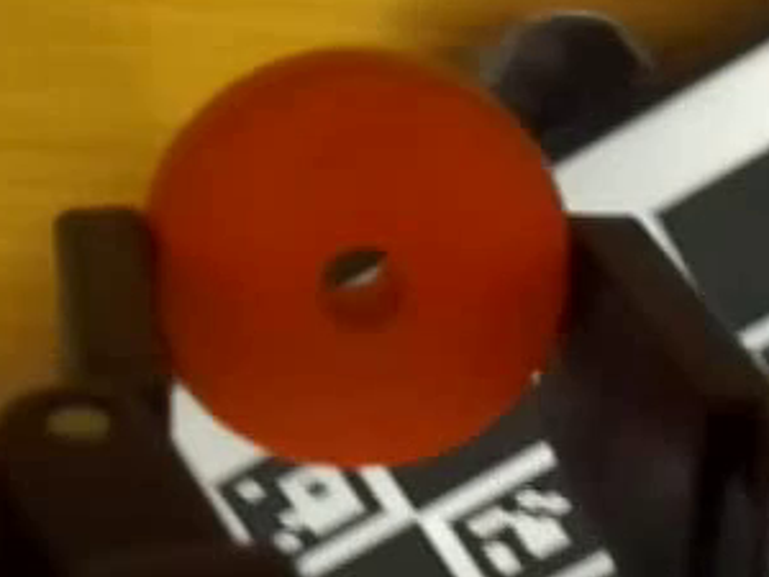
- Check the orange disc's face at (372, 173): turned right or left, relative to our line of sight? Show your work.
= Normal (right, down, forward): (0.19, 0.31, -0.93)
Result: Right.
